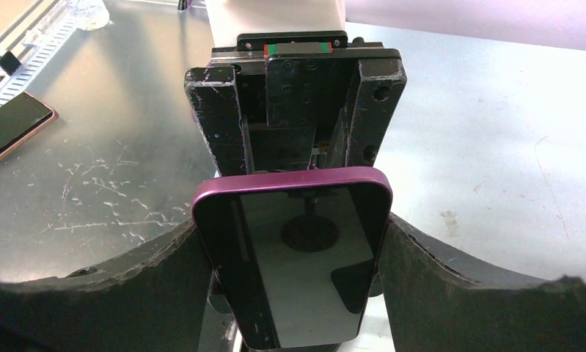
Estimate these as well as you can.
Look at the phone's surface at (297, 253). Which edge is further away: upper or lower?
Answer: the lower edge
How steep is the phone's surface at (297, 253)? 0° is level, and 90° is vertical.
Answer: 69°
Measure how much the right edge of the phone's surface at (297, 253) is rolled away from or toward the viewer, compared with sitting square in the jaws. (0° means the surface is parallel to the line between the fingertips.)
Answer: 4° away from the viewer
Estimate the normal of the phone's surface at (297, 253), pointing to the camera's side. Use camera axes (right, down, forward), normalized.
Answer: (0.06, 0.60, -0.80)
